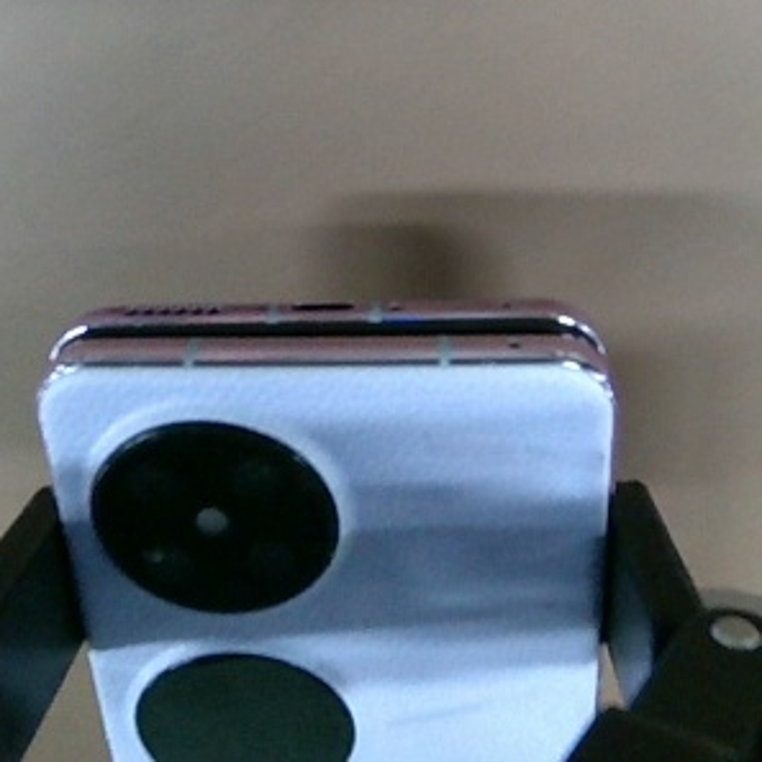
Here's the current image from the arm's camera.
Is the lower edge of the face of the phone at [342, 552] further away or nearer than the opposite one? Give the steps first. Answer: Normal (right, down, forward): x=-0.02, y=0.55, z=-0.83
Result: Further away
